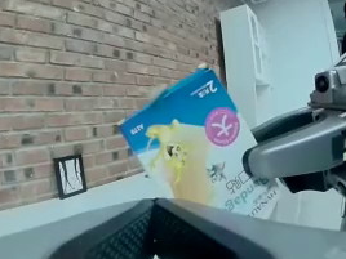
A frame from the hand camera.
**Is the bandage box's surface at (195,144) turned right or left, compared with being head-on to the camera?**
Right.

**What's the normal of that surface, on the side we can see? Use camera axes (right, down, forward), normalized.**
x=0.24, y=-0.04, z=-0.97

